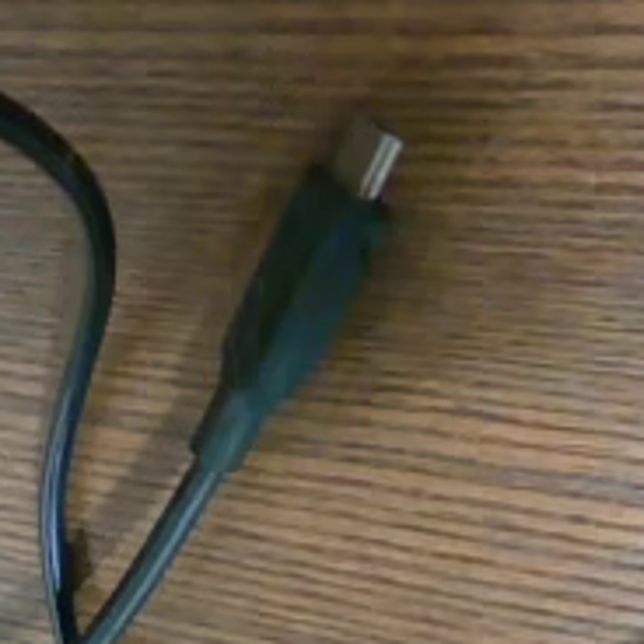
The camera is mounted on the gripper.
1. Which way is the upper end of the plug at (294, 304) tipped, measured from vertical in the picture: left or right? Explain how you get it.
Ends: upper (384, 128); lower (210, 470)
Result: Right
